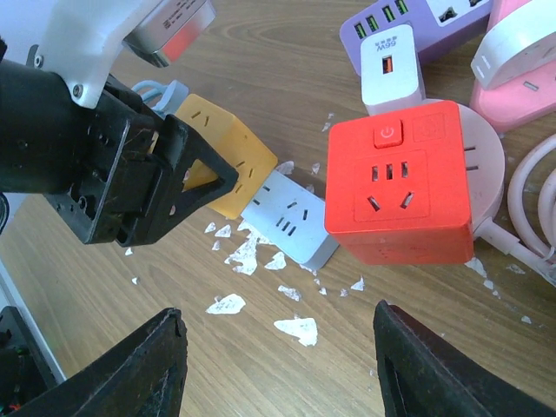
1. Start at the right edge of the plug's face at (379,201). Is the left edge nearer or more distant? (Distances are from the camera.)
More distant.
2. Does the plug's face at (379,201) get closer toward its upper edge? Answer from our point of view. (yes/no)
No.
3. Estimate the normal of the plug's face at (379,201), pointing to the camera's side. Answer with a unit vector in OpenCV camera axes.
x=-0.48, y=-0.35, z=-0.80
